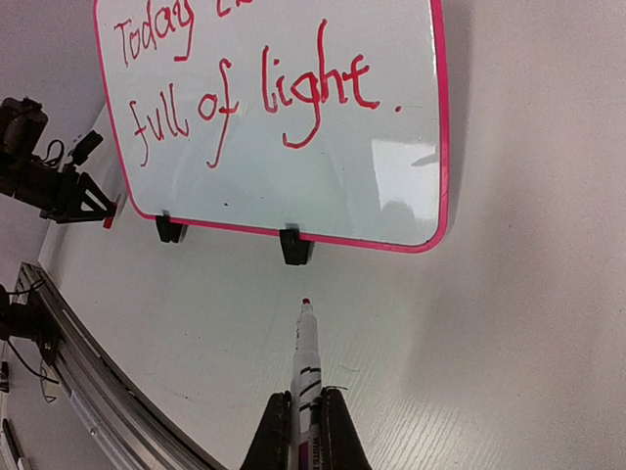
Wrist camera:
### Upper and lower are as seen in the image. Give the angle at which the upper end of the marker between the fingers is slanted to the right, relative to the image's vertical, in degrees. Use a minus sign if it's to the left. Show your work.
Ends: upper 306,299; lower 308,469
Result: -1

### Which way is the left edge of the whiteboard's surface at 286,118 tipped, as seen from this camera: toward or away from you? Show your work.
Normal (right, down, forward): [-0.43, 0.45, -0.78]
Result: away from me

